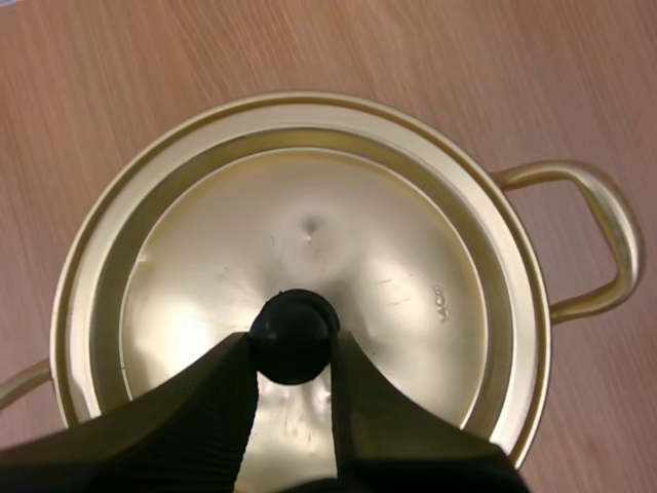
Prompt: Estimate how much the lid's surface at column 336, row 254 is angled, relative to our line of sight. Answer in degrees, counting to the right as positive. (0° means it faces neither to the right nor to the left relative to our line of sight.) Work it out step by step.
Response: Normal (right, down, forward): (-0.08, -0.07, -0.99)
Result: -3

